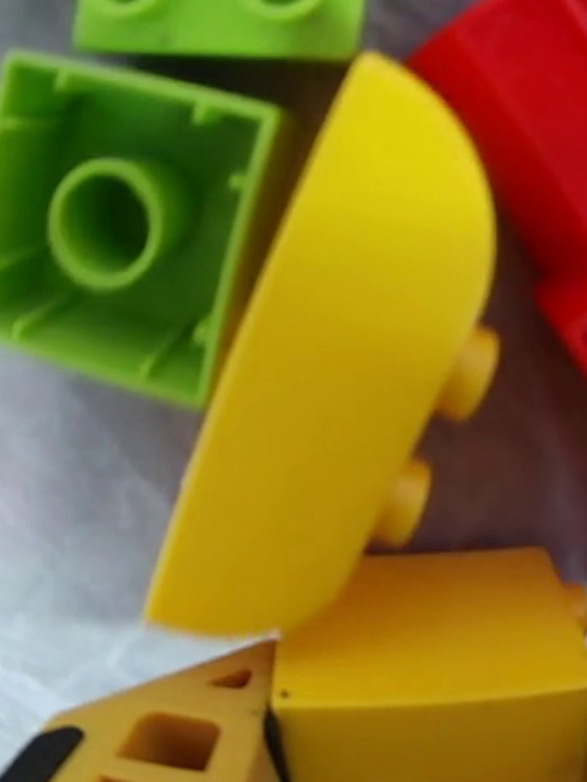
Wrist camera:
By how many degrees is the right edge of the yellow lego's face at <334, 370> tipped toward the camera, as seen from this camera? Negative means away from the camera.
3
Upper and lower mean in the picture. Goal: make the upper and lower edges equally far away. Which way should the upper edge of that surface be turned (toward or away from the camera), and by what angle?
turn it 19 degrees away from the camera
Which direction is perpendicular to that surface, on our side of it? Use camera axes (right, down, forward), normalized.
[-0.10, 0.36, -0.93]
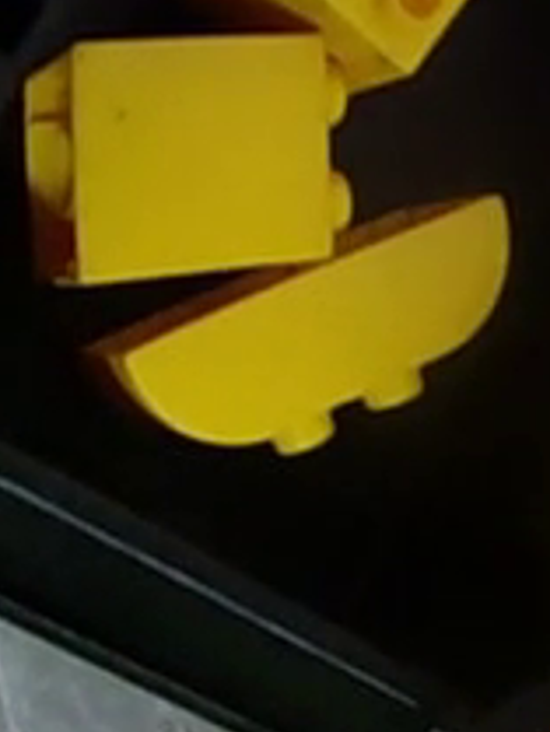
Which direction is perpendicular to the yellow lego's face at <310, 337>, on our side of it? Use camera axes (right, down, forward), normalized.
[0.37, 0.03, -0.93]
